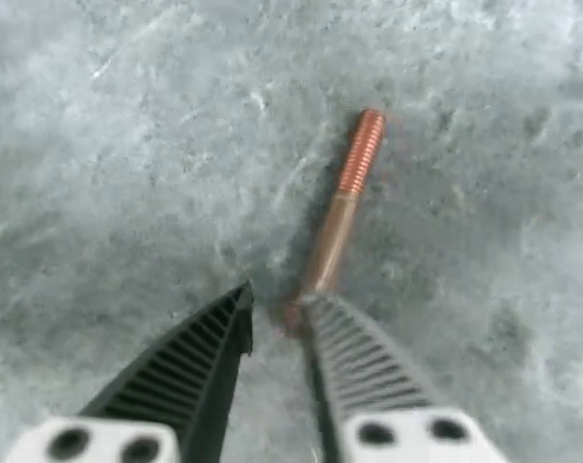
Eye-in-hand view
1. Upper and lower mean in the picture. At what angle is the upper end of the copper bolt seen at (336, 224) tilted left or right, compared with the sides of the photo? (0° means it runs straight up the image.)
Right by 21°.
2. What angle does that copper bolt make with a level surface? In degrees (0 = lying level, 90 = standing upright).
1°.
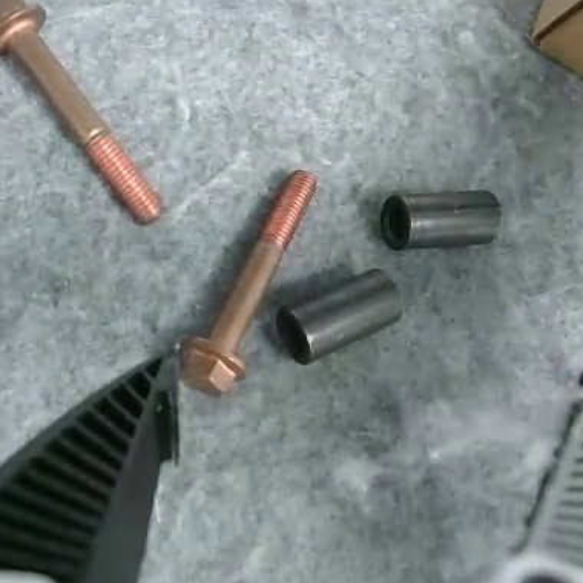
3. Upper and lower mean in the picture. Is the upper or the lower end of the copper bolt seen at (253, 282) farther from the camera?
The upper end.
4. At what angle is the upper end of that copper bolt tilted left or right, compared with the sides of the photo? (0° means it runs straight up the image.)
Right by 27°.
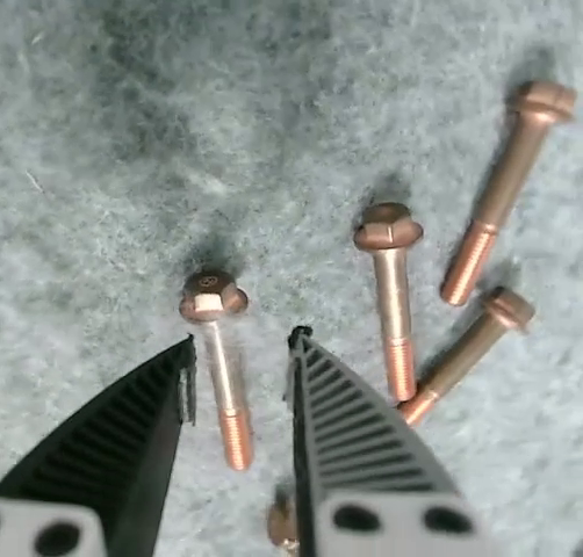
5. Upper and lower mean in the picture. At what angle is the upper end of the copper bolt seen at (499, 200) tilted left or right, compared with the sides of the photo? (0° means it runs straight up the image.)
Right by 25°.
